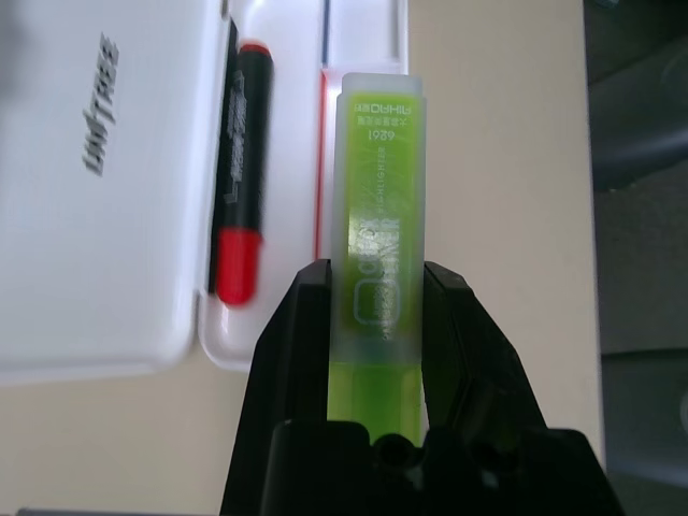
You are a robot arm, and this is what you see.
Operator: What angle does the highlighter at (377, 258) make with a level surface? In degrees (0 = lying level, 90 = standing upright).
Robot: 5 deg.
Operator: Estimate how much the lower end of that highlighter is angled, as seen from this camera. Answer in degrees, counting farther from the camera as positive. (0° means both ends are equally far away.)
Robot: -6
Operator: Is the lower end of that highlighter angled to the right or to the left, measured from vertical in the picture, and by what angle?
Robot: Left by 2 deg.
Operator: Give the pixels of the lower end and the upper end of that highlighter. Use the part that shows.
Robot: (372, 442) and (382, 72)
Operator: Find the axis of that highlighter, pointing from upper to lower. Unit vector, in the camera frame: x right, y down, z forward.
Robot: [-0.03, 1.00, -0.08]
